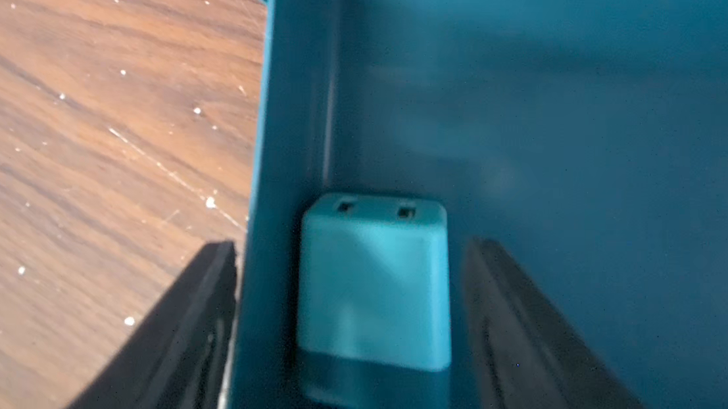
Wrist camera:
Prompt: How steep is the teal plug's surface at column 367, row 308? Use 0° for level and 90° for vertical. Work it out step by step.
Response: Normal (right, down, forward): [-0.11, 0.09, -0.99]
Up: [-0.12, 0.06, -0.99]
Result: 2 degrees

